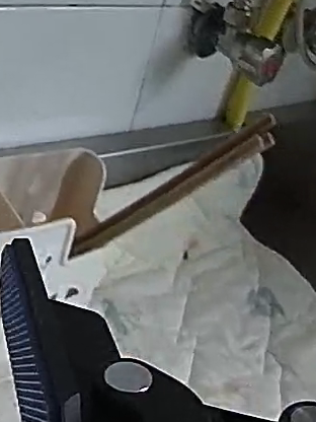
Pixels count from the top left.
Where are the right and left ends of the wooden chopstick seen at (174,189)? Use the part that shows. (276,122) and (69,252)
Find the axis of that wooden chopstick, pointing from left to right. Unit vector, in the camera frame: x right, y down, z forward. [0.81, -0.47, -0.35]
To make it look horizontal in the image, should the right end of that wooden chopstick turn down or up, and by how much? Turn it down by 32 degrees
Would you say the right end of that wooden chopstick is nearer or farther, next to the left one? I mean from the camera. Nearer
